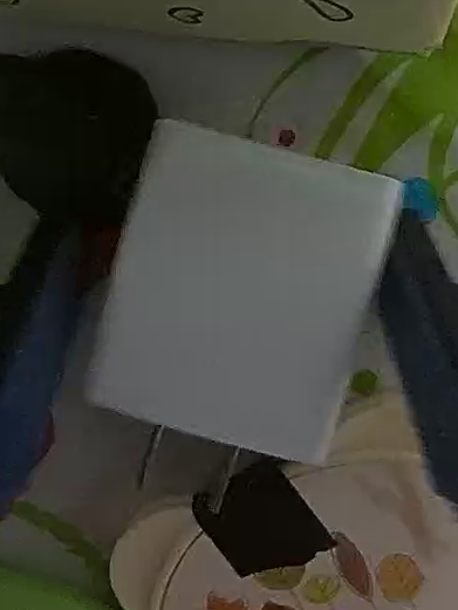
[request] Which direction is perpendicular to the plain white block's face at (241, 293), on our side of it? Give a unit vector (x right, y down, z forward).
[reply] [-0.05, 0.11, -0.99]
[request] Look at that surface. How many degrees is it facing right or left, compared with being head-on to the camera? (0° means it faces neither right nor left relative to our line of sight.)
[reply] Left by 2 degrees
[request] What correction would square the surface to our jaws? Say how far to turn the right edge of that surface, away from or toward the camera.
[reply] Turn it away from the camera by 3 degrees
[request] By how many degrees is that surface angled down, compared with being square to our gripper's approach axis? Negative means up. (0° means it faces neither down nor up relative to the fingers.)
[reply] -29
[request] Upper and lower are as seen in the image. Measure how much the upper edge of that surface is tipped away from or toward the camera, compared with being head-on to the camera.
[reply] Toward the camera by 5 degrees
